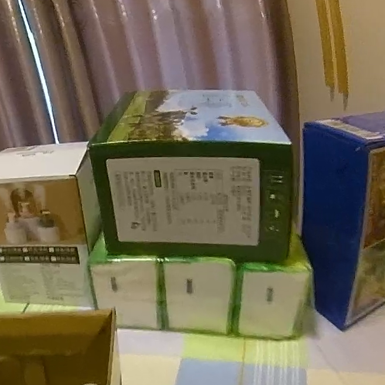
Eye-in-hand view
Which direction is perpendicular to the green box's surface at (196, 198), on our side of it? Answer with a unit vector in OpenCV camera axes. [-0.03, 0.37, -0.93]
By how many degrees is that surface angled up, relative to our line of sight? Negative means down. -23
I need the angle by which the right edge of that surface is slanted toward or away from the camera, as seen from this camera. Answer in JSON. {"direction": "toward", "degrees": 1}
